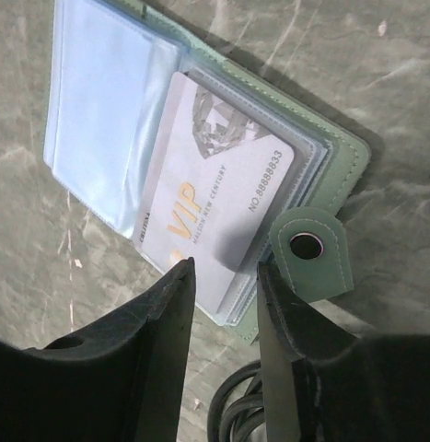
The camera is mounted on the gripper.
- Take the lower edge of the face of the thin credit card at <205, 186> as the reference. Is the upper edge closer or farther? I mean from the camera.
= closer
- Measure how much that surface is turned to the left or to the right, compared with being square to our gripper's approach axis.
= to the left by 39 deg
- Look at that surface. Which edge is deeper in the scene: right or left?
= the left edge
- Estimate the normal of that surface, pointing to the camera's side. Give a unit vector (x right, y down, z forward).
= (-0.63, 0.29, -0.72)
